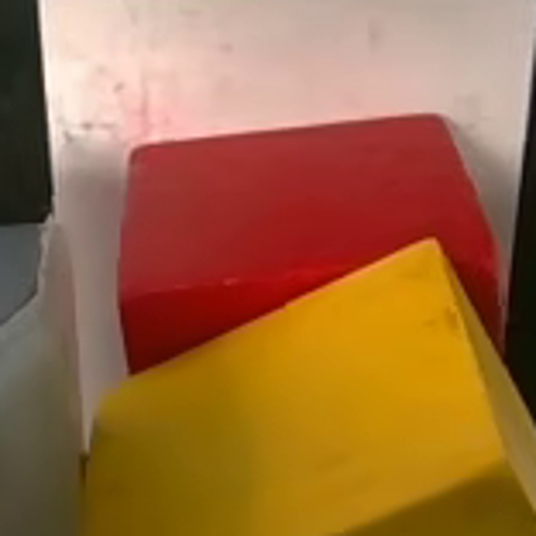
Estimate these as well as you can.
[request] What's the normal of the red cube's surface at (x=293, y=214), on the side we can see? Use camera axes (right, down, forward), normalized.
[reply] (-0.08, -0.88, -0.47)
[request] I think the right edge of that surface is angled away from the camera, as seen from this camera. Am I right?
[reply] no
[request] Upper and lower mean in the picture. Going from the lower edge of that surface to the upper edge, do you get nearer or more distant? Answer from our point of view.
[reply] more distant
